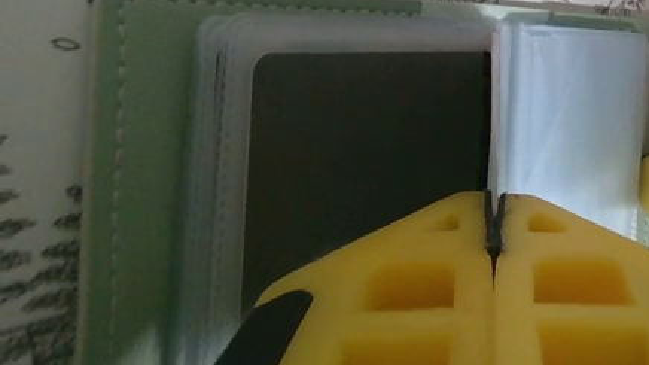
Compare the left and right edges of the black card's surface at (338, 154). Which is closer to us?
left
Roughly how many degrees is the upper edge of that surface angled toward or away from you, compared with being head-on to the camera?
toward by 12°
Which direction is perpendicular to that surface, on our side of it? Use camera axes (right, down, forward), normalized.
(0.39, 0.23, -0.89)
